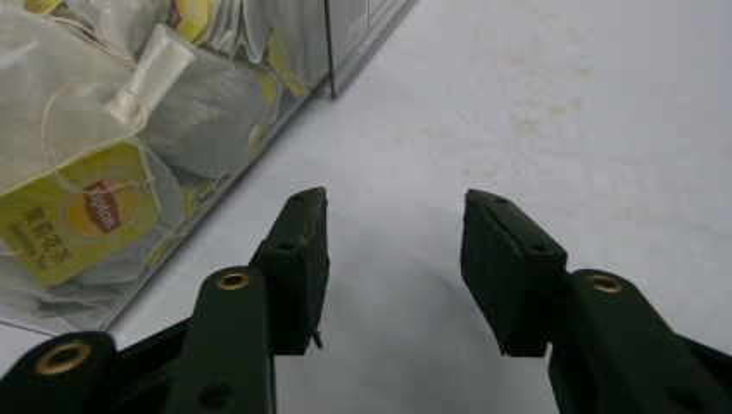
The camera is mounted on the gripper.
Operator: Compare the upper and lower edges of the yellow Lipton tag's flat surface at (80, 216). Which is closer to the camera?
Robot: the upper edge
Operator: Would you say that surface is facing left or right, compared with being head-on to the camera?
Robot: right
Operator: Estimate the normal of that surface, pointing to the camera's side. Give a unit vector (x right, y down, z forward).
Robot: x=0.86, y=0.40, z=-0.33
